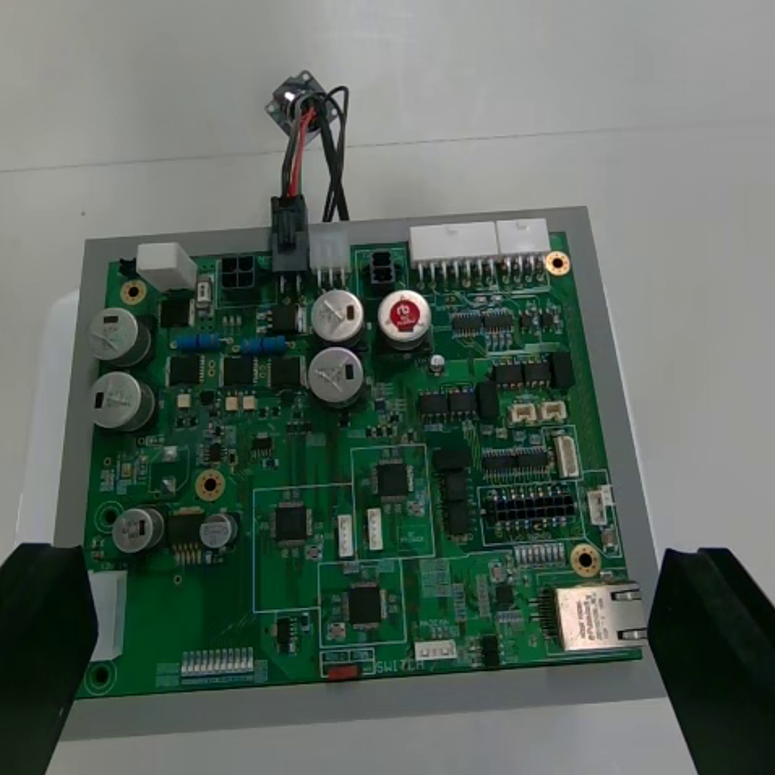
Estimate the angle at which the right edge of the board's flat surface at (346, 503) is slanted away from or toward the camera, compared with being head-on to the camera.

4 degrees toward

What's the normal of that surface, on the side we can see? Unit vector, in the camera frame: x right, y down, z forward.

[-0.01, -0.15, -0.99]

